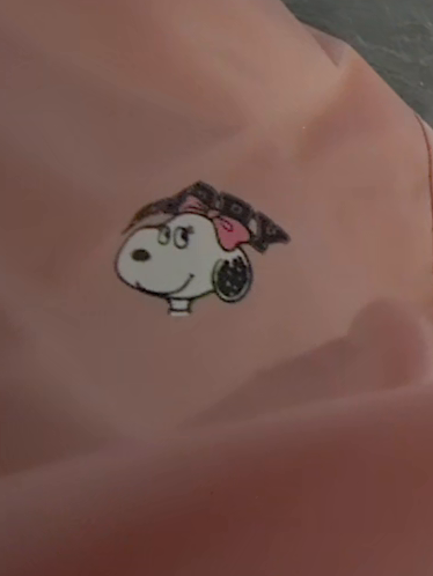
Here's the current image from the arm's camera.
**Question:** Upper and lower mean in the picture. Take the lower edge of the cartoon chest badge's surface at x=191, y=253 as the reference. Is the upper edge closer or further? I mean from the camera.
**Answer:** Further

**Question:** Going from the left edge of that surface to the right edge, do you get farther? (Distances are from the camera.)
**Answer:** Yes

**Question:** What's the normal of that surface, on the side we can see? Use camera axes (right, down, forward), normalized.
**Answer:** x=0.60, y=-0.11, z=-0.79

